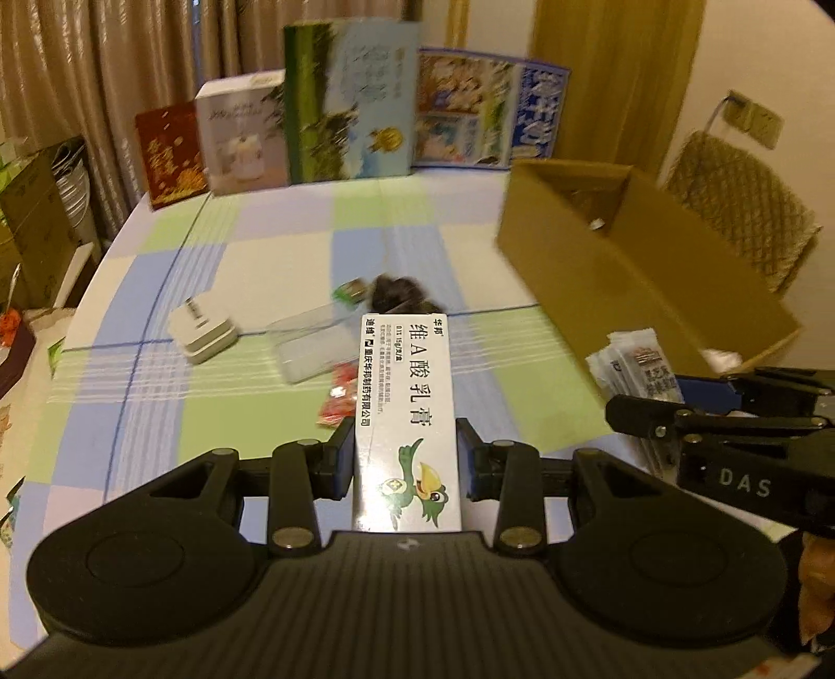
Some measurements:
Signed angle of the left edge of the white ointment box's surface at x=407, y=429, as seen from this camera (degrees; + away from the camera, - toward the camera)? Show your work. Normal (right, down, forward): [0.03, -0.56, -0.83]
Result: -1
